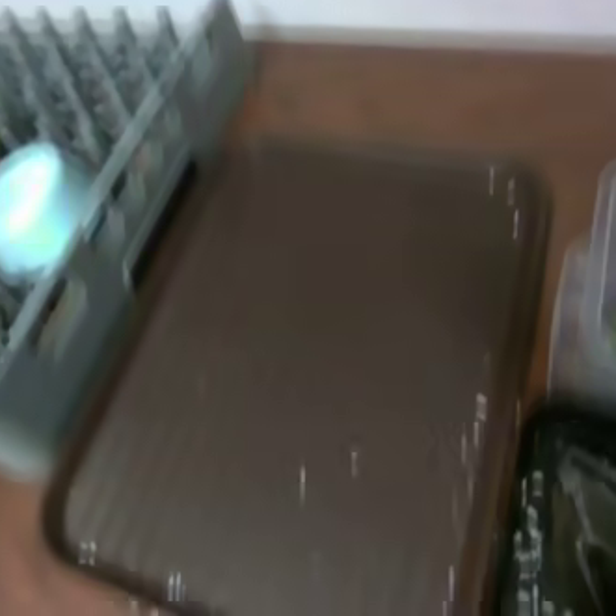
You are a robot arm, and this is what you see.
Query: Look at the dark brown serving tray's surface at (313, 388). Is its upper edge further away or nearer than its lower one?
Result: further away
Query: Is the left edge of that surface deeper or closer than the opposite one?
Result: deeper
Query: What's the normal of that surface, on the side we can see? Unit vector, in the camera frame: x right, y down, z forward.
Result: x=-0.17, y=-0.48, z=-0.86
